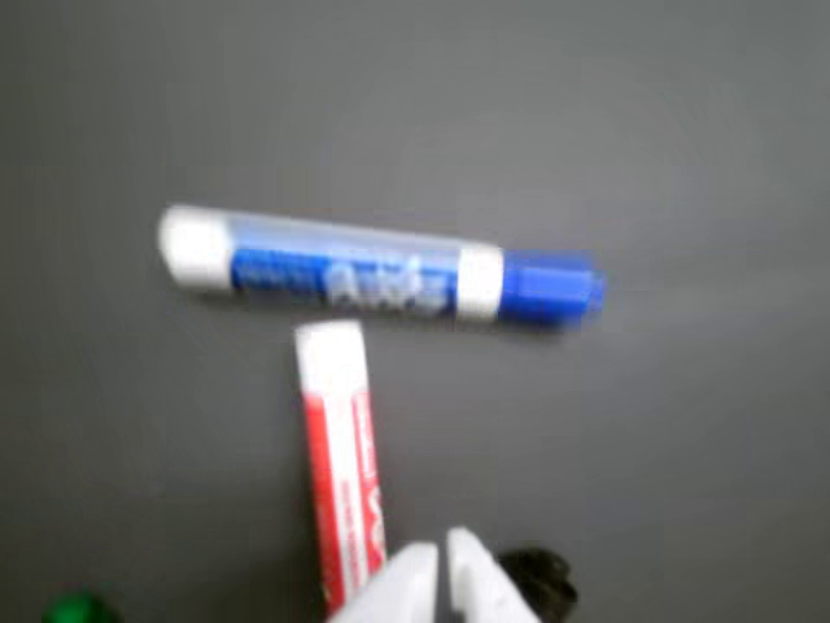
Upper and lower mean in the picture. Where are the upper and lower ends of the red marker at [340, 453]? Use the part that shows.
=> [324, 322] and [359, 607]
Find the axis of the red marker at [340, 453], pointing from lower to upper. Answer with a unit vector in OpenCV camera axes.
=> [-0.14, -0.99, 0.09]
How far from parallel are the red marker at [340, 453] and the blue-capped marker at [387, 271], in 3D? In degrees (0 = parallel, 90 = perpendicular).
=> 75 deg
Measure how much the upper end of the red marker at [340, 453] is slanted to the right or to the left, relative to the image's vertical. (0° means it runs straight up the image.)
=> left by 7 deg
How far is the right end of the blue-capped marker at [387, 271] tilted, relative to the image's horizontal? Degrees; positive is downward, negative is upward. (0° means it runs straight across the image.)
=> 7
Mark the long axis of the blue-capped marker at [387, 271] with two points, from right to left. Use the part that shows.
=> [602, 297] and [158, 242]
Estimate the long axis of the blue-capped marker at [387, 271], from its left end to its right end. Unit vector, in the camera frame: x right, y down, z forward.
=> [0.99, 0.13, -0.05]
